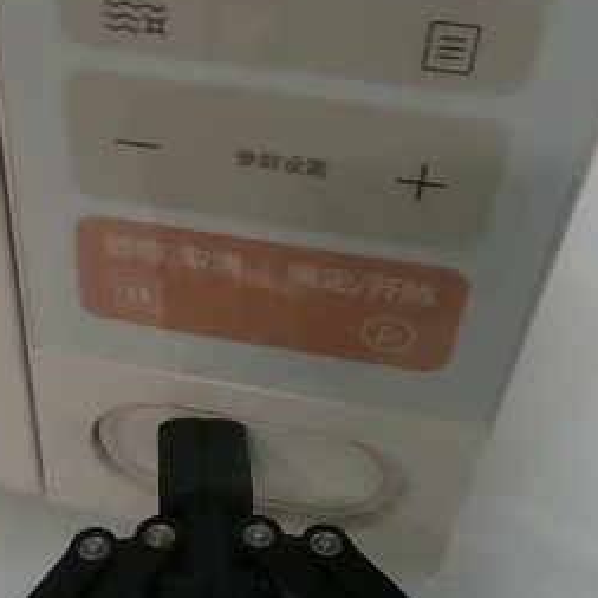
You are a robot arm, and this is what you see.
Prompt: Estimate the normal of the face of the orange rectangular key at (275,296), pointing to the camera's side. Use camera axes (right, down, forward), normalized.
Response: x=-0.10, y=0.72, z=-0.68

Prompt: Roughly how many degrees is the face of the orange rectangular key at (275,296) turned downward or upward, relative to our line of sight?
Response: 46° downward

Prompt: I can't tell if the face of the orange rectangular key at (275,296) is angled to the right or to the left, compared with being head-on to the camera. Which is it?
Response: to the left

